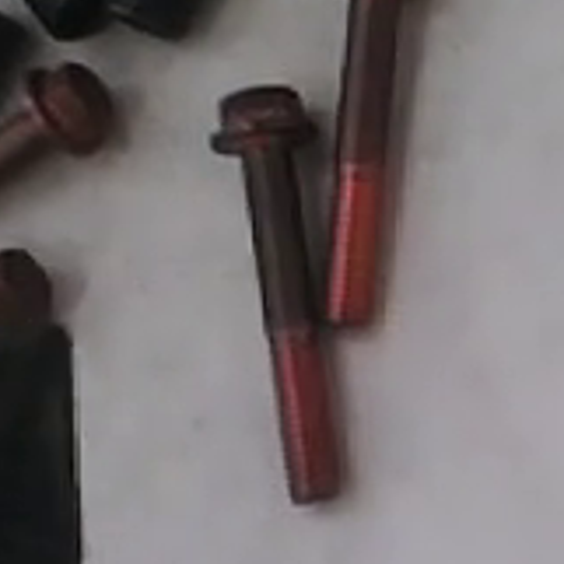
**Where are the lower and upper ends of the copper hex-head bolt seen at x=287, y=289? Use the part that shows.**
x=319, y=502 and x=258, y=88

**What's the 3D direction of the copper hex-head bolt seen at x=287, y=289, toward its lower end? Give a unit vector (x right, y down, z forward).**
x=0.15, y=0.97, z=-0.17

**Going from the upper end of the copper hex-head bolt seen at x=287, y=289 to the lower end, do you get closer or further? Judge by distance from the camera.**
closer

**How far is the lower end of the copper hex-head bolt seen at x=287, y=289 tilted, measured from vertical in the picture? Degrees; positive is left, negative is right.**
-8

